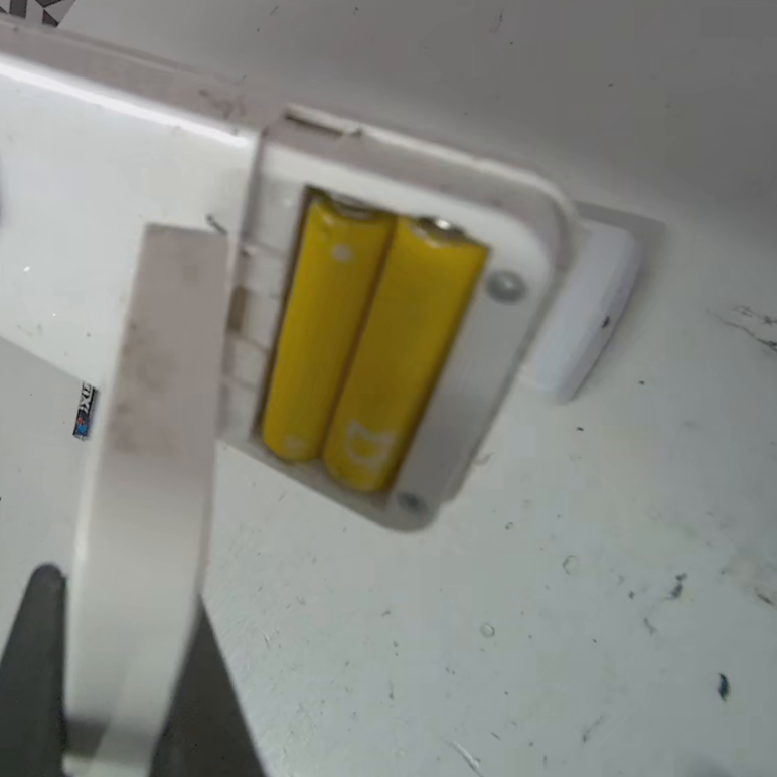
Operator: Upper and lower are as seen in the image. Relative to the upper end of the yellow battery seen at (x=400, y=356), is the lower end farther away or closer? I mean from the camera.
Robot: Farther away.
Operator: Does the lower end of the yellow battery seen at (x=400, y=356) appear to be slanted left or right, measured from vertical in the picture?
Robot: Left.
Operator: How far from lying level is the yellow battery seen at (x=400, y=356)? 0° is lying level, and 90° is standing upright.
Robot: 41 degrees.
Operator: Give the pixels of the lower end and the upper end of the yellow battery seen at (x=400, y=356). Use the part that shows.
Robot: (x=349, y=488) and (x=451, y=224)
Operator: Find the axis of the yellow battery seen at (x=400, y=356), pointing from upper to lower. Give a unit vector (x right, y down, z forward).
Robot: x=-0.30, y=0.70, z=0.64
